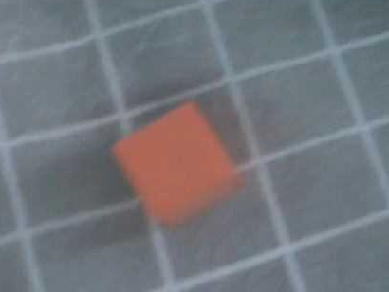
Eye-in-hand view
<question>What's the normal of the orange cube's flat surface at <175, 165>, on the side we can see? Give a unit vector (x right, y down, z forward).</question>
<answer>x=-0.13, y=-0.18, z=-0.97</answer>
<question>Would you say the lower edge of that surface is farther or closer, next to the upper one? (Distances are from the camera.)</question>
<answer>Closer</answer>
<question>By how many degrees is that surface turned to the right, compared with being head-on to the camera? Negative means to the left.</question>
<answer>-9</answer>
